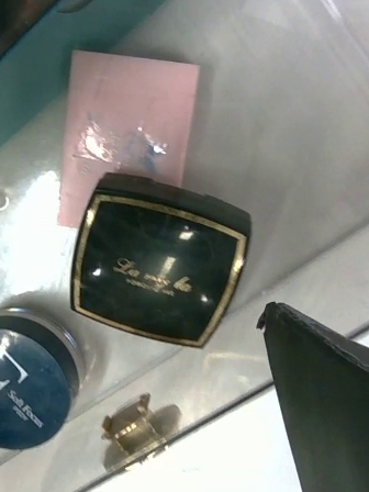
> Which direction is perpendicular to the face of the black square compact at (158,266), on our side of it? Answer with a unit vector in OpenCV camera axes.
[-0.09, 0.44, -0.89]
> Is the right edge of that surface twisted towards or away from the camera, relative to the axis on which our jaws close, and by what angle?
11 degrees towards the camera.
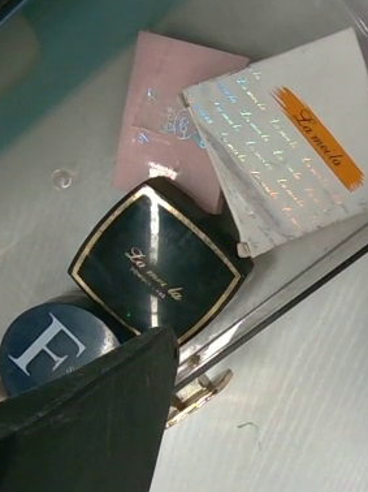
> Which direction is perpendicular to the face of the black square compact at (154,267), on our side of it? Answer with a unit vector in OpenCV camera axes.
[-0.32, 0.26, -0.91]
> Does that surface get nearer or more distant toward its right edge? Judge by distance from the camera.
Nearer.
